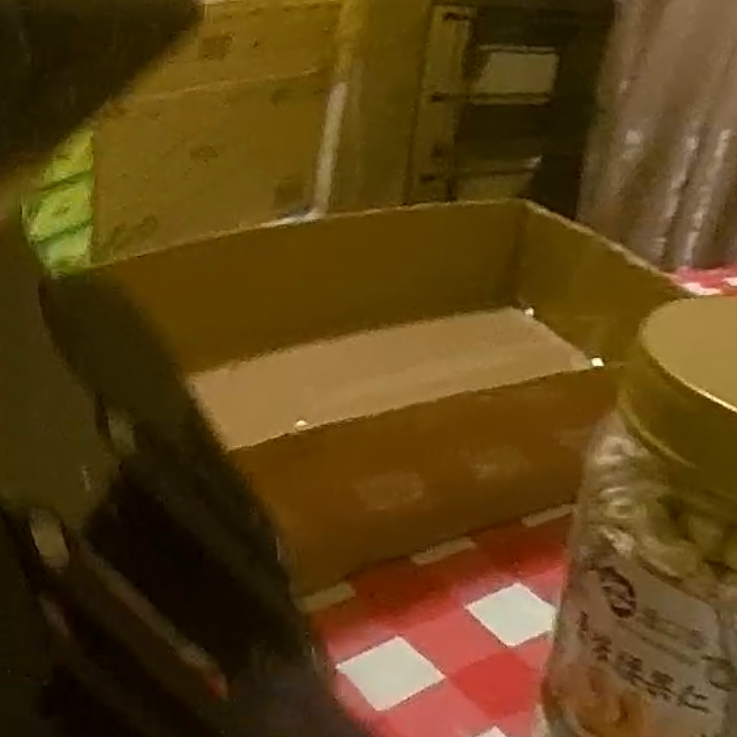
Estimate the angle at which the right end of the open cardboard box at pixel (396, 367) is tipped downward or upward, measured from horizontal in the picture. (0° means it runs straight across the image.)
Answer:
upward by 11 deg
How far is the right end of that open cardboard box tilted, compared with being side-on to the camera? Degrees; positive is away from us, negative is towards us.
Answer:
27
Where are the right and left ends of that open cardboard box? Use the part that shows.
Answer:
(600, 335) and (197, 417)
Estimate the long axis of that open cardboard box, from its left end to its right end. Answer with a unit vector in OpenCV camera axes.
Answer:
(0.90, -0.13, 0.40)
